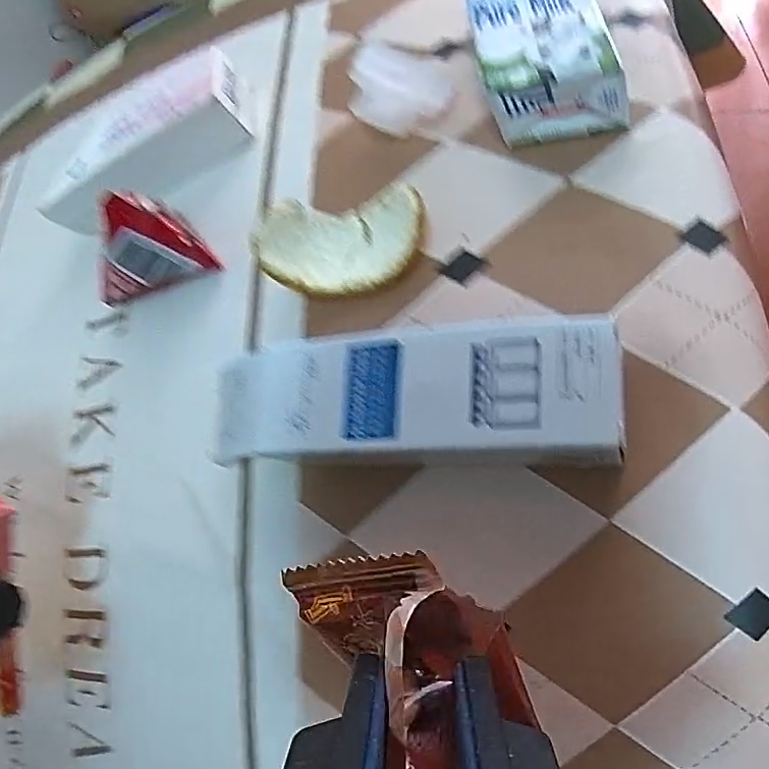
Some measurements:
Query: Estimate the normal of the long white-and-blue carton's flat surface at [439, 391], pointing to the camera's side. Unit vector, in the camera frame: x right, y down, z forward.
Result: (-0.39, -0.28, -0.88)
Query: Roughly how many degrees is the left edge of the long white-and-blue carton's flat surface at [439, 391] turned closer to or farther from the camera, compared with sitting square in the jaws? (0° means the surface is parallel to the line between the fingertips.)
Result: 20 degrees farther
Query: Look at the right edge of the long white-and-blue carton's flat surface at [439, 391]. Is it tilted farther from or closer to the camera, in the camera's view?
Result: closer
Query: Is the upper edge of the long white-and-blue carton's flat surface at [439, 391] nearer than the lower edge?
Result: no
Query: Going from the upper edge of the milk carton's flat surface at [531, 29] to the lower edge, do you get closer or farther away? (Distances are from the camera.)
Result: closer
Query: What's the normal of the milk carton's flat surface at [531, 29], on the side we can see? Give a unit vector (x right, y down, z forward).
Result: (-0.39, -0.31, -0.87)
